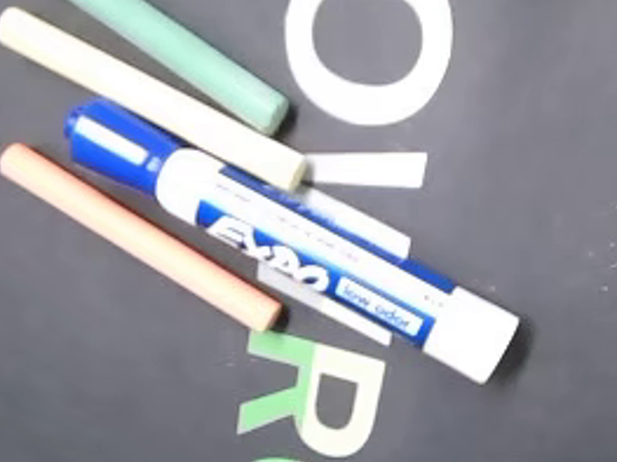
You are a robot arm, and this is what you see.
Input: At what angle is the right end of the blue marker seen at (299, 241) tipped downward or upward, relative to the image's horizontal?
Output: downward by 29°
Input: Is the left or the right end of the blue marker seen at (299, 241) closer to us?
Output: the right end
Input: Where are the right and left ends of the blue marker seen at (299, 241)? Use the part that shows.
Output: (504, 353) and (69, 116)
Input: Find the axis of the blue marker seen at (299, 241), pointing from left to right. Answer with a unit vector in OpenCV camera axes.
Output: [0.86, 0.46, -0.23]
